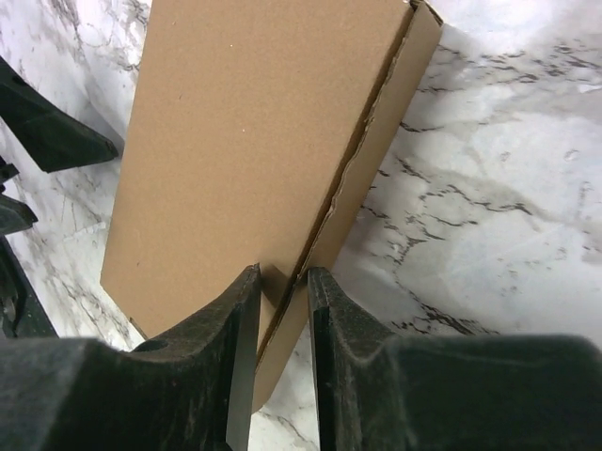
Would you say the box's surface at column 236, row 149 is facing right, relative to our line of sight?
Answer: no
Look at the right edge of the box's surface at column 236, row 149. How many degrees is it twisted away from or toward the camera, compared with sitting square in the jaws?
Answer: 38° toward the camera
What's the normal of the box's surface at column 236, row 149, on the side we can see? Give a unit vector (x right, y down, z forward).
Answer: x=-0.60, y=0.12, z=-0.79
